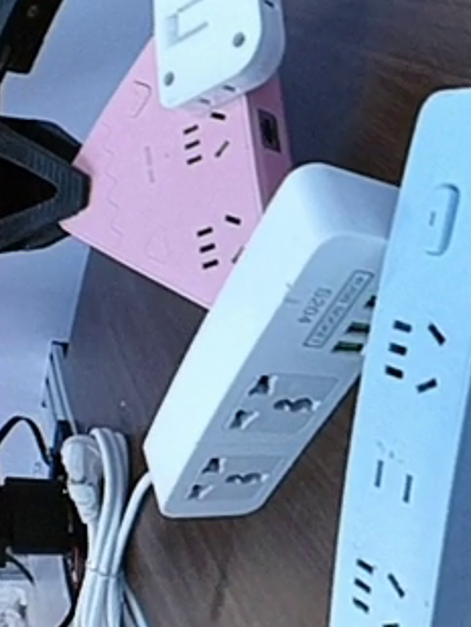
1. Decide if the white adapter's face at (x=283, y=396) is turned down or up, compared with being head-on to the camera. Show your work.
Normal (right, down, forward): [0.19, 0.74, -0.64]
Result: down
